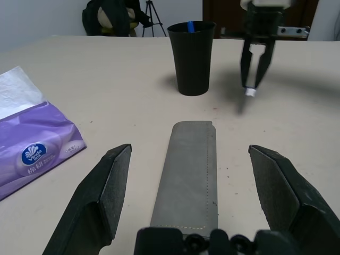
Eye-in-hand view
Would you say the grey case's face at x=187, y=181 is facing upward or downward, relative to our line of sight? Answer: Upward
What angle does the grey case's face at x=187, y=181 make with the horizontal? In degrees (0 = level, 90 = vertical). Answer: 1 degree
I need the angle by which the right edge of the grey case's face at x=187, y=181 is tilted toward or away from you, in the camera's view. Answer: Toward me by 4 degrees
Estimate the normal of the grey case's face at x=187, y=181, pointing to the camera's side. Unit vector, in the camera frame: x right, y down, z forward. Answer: [-0.12, -0.78, -0.61]
